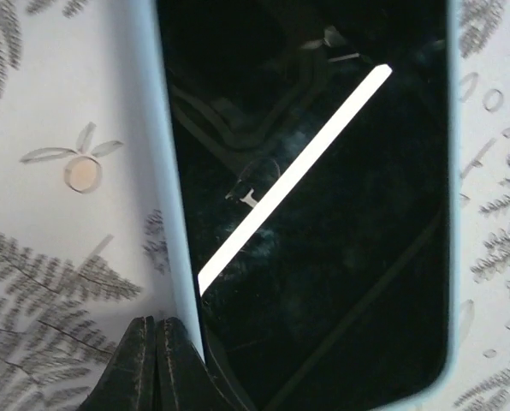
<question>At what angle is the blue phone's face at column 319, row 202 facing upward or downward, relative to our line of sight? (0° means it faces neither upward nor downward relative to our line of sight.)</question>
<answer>11° downward</answer>
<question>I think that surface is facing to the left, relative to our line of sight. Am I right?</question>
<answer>No</answer>
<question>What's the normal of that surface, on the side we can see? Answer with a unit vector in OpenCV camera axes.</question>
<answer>x=0.44, y=0.16, z=-0.88</answer>
